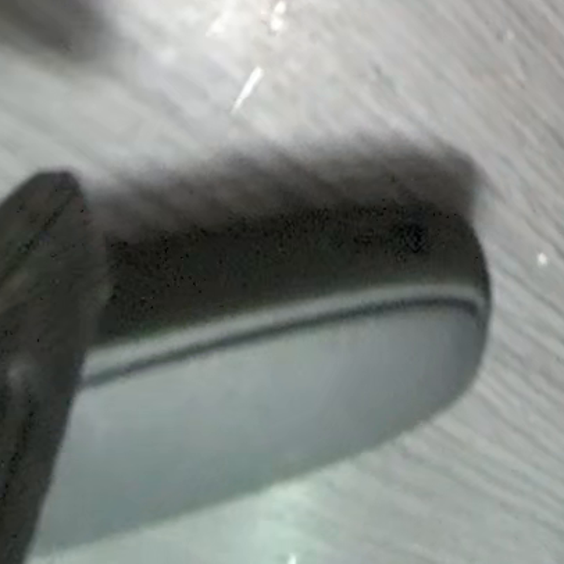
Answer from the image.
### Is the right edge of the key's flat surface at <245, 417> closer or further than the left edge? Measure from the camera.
further

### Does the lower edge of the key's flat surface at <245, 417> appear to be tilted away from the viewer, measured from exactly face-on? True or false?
true

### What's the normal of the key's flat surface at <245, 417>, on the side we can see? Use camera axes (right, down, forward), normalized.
x=0.22, y=0.80, z=-0.56

